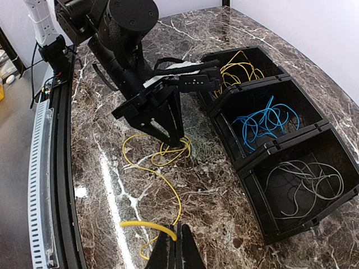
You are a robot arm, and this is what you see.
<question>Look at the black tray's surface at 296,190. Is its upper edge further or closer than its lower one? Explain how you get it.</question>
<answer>Normal (right, down, forward): x=-0.10, y=-0.54, z=-0.83
Result: further</answer>
